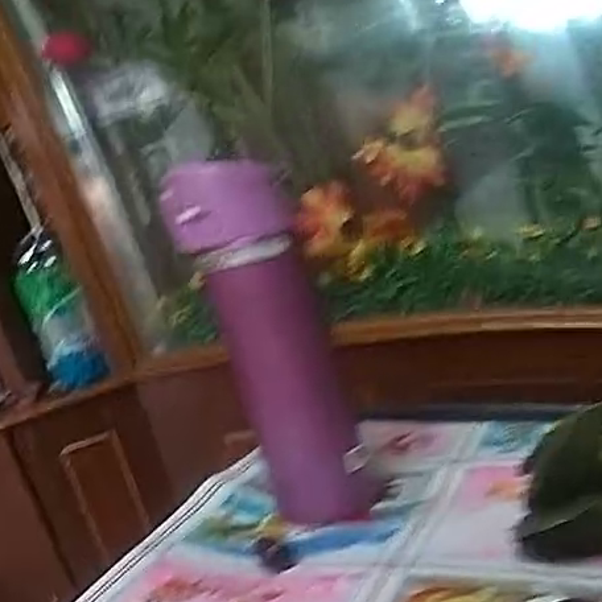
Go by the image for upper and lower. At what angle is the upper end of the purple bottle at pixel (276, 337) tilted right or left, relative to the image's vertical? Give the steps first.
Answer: Ends: upper (208, 157); lower (332, 523)
Result: 19 deg left
